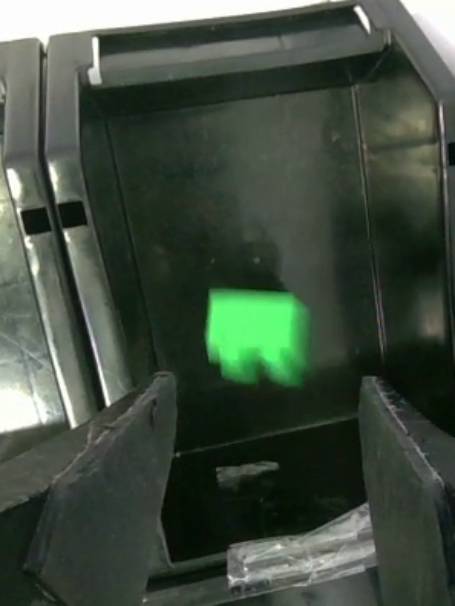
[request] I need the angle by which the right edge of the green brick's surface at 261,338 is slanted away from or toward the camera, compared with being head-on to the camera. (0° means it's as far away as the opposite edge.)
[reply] 9° away
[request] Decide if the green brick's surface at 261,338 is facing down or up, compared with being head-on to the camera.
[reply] Down
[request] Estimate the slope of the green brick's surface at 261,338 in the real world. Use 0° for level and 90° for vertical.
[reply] 2°
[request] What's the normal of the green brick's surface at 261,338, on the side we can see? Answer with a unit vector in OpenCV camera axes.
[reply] (0.09, 0.23, -0.97)
